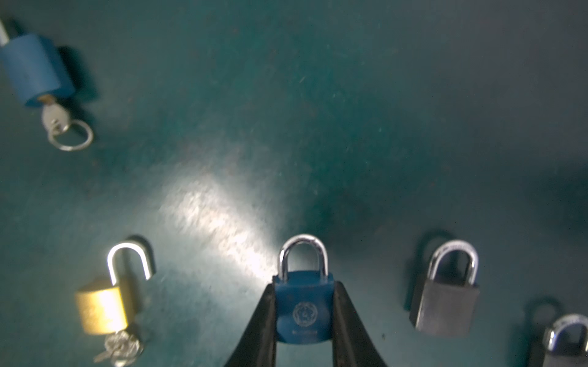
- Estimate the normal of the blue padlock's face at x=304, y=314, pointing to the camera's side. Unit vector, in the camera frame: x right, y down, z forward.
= x=0.01, y=-0.08, z=-1.00
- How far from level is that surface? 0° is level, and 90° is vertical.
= 15°
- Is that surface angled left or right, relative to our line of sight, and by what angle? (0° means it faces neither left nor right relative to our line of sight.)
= Right by 4°
